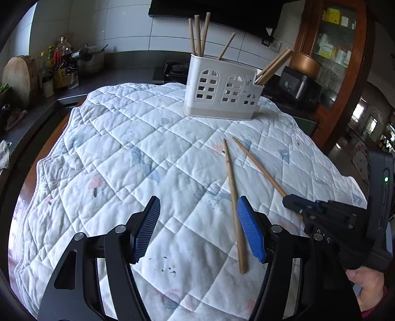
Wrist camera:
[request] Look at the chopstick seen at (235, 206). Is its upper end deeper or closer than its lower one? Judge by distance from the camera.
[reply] Deeper
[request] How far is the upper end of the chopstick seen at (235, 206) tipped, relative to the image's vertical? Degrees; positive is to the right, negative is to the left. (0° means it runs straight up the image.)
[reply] -8
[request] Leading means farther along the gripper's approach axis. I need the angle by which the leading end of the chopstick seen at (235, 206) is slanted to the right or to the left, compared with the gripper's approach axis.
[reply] 0 degrees
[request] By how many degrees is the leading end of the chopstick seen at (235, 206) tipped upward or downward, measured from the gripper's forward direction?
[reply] 28 degrees up
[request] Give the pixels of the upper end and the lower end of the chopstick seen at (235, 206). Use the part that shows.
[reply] (223, 138) and (243, 273)
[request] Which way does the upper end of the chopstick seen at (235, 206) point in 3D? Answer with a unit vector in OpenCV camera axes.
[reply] [0.01, -0.69, 0.72]
